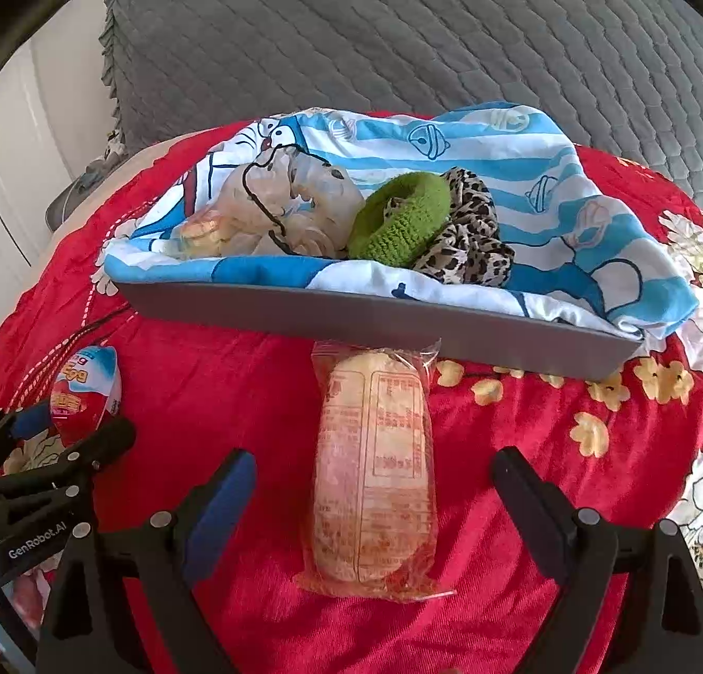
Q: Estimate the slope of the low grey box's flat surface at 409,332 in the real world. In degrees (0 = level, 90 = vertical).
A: 87 degrees.
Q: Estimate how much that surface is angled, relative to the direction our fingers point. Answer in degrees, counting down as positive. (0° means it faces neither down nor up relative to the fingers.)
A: 42
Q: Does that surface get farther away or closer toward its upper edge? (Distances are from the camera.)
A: Closer.
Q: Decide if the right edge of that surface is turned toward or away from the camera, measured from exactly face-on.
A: Toward.
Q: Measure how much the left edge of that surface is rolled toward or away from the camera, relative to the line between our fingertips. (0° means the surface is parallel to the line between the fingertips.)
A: 11 degrees away.
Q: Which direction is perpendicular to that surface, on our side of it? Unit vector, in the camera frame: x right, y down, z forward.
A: [-0.25, 0.78, -0.58]
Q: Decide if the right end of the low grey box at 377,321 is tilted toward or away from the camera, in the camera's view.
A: Toward.
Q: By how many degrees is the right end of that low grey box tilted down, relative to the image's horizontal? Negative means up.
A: 8
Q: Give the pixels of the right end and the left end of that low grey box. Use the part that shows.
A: 636,367 and 116,295
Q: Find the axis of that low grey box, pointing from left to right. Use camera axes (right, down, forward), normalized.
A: [0.96, 0.14, -0.23]
